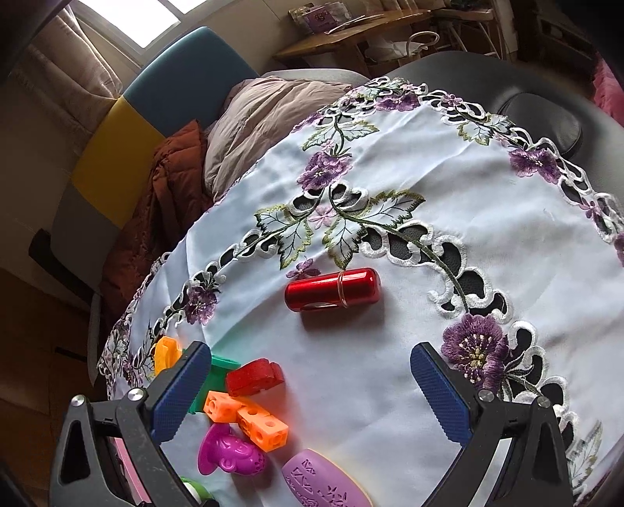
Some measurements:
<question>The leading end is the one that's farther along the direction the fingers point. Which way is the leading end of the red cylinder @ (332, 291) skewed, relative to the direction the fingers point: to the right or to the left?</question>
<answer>To the left.</answer>
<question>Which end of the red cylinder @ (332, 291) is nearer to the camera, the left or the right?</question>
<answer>The right end.</answer>
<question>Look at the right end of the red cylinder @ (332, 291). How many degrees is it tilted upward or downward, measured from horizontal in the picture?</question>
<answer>Upward by 10°.</answer>
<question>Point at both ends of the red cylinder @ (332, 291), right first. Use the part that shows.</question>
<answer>(380, 283) and (284, 299)</answer>
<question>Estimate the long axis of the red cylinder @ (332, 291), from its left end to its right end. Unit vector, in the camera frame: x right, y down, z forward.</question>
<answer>x=0.86, y=-0.22, z=-0.45</answer>
